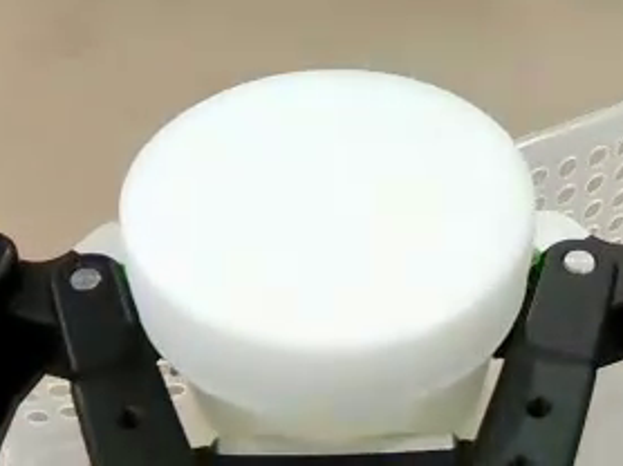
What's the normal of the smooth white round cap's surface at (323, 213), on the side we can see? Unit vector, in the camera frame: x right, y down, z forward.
x=-0.09, y=-0.65, z=-0.76
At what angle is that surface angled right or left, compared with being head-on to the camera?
Left by 7°
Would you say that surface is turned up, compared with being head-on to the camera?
Yes
